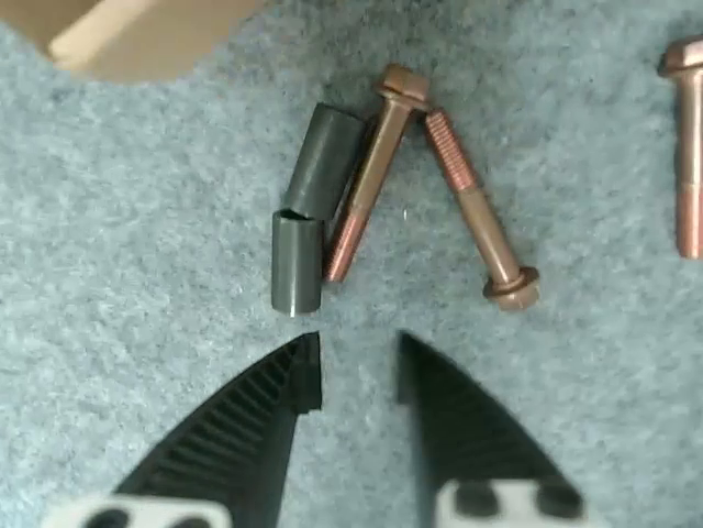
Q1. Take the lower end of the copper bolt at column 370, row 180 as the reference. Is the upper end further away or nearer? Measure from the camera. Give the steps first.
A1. Ends: upper column 413, row 70; lower column 330, row 281
Axis, lower to upper (right, down, forward): (0.34, -0.85, -0.41)
Result: nearer

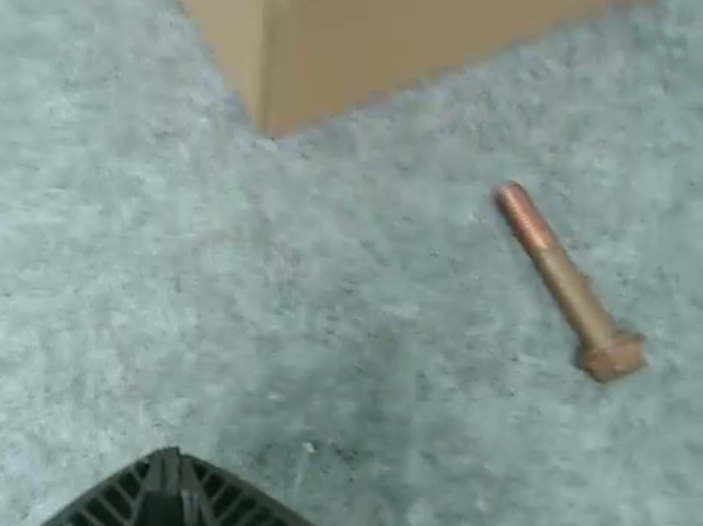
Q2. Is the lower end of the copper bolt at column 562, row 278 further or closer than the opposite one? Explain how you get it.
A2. Ends: lower column 624, row 375; upper column 503, row 185
Axis, upper to lower (right, down, forward): (0.40, 0.80, -0.44)
Result: closer

